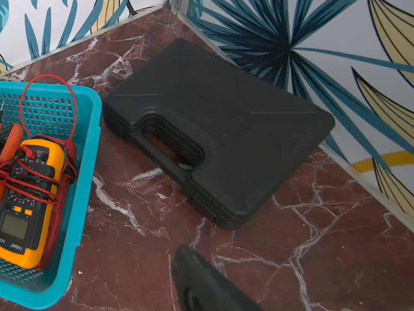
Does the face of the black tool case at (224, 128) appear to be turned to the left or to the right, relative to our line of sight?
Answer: Right.
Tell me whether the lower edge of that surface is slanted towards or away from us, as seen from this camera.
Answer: Towards.
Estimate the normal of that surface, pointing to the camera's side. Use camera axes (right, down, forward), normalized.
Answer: x=0.23, y=-0.45, z=-0.86
